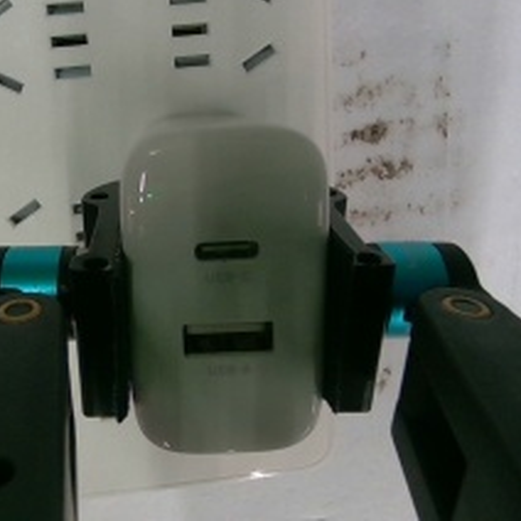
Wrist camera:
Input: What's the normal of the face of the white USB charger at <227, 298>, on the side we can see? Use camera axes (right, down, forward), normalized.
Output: x=0.20, y=0.21, z=-0.96
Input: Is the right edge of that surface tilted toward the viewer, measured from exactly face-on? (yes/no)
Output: no
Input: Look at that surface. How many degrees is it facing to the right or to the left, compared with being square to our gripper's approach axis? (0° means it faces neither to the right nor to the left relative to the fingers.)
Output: right by 1°
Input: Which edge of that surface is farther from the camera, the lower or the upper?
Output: lower
